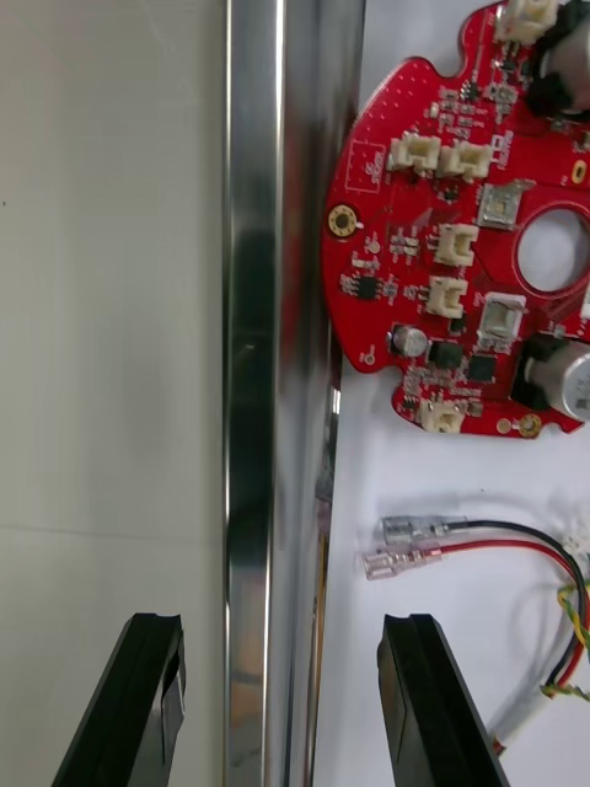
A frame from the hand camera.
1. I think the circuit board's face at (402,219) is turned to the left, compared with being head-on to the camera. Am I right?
no
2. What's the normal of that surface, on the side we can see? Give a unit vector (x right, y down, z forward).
[0.09, 0.29, -0.95]
